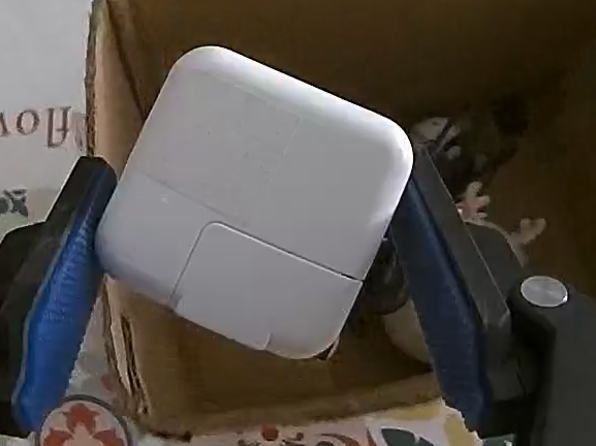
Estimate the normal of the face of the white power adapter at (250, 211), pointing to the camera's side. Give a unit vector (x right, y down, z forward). [0.06, 0.04, -1.00]
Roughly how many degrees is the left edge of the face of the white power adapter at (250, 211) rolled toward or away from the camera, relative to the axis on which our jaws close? away from the camera by 2°
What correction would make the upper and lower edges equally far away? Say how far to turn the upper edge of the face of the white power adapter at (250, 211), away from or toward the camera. turn it away from the camera by 1°
